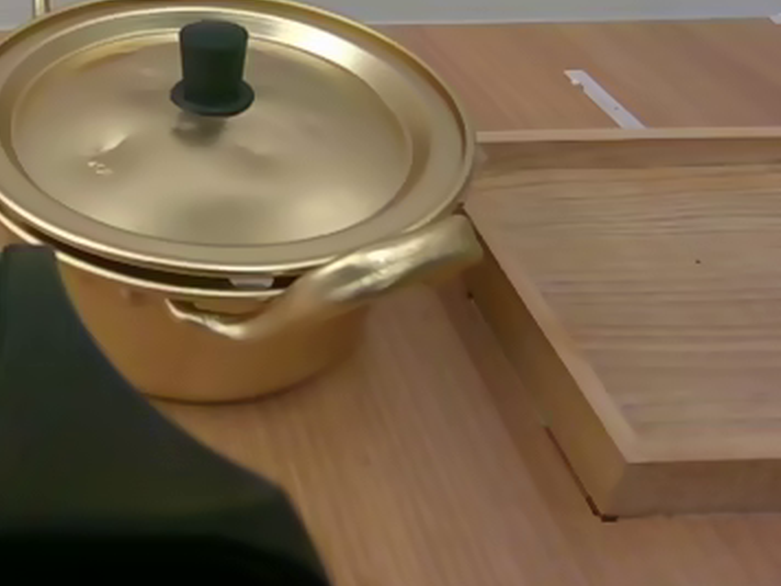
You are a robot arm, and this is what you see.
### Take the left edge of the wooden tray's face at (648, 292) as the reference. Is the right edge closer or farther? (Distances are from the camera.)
Farther.

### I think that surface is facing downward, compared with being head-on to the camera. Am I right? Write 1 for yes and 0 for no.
0

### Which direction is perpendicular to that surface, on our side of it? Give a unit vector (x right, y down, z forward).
(0.20, -0.72, -0.66)

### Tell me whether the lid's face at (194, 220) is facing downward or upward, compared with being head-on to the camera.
Up.

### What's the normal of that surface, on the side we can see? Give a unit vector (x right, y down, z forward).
(0.18, -0.72, -0.67)

